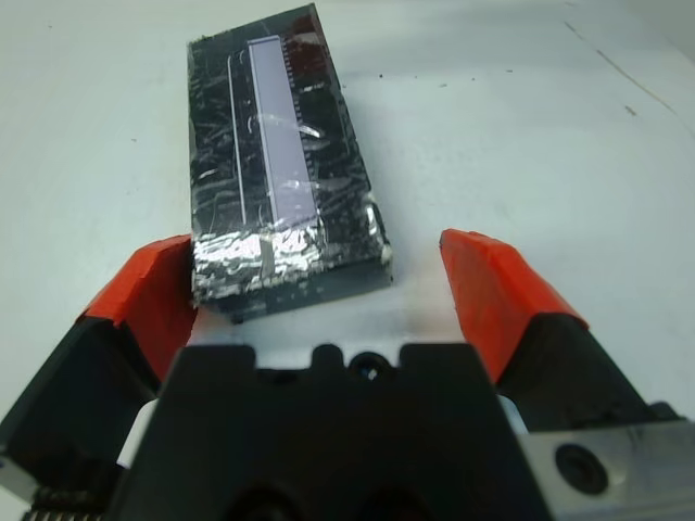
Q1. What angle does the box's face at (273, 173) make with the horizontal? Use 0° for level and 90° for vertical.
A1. 4°

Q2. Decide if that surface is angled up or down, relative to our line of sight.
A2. Up

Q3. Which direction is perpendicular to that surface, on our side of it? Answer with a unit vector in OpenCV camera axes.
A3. (-0.06, -0.44, -0.89)

